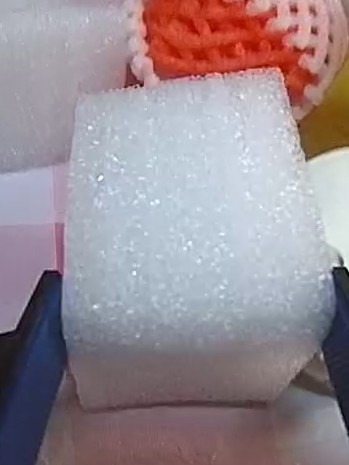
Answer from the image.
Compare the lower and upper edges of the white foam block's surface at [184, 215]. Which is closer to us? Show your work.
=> Normal (right, down, forward): x=0.06, y=-0.46, z=-0.88
Result: Lower.
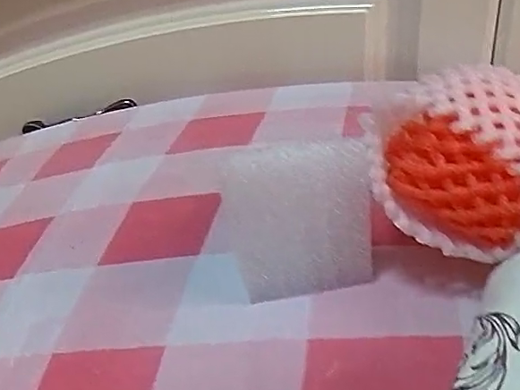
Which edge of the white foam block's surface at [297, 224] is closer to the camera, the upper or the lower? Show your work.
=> Normal (right, down, forward): x=-0.05, y=0.48, z=-0.87
Result: Upper.
